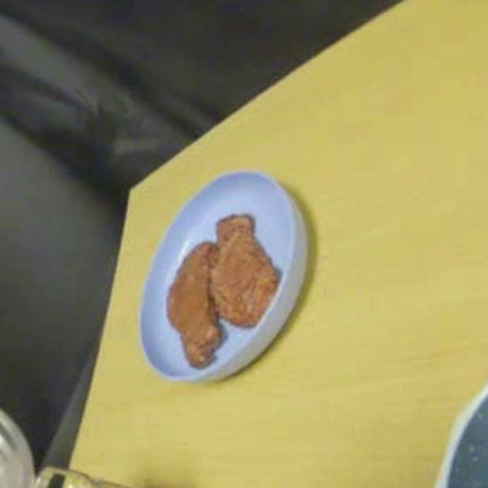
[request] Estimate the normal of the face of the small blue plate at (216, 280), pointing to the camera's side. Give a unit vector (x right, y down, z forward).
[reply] [-0.71, -0.49, -0.51]
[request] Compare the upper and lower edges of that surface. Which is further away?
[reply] the upper edge
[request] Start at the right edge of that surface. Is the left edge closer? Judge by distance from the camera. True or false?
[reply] false
